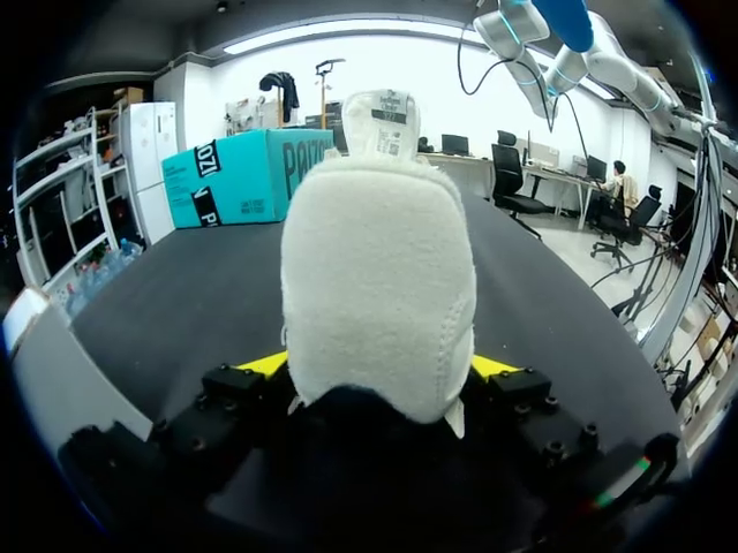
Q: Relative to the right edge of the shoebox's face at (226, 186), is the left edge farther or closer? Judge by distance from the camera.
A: Farther.
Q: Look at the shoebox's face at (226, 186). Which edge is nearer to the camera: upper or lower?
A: The upper edge.
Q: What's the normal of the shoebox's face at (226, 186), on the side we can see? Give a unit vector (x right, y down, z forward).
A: [-0.09, 0.55, -0.83]
